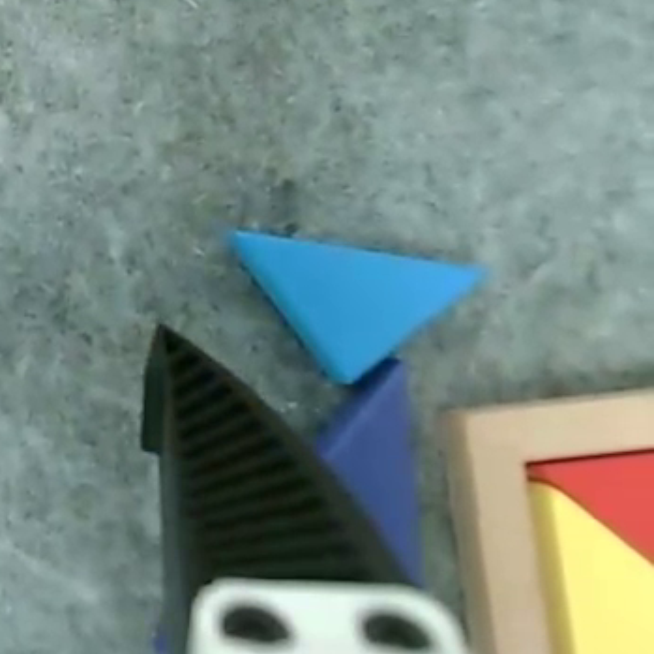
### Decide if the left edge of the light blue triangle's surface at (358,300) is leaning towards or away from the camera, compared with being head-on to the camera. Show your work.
Normal (right, down, forward): x=0.35, y=-0.03, z=-0.94
Result: Towards.

